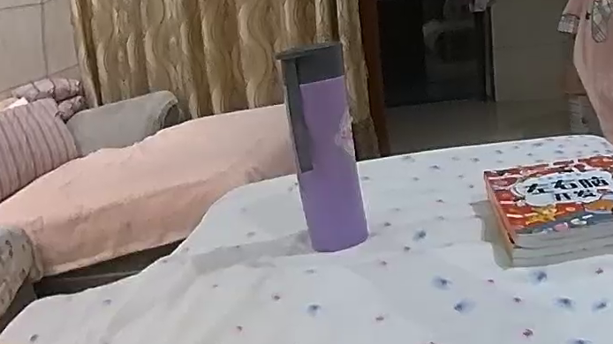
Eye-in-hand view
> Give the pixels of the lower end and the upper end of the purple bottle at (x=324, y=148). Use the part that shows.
(x=341, y=250) and (x=314, y=45)
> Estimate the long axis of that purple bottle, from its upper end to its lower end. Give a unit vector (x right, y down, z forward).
x=0.17, y=0.95, z=0.28
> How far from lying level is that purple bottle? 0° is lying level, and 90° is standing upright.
88°
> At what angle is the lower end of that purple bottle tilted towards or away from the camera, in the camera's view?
15° away
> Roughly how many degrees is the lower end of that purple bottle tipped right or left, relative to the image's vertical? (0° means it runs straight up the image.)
8° right
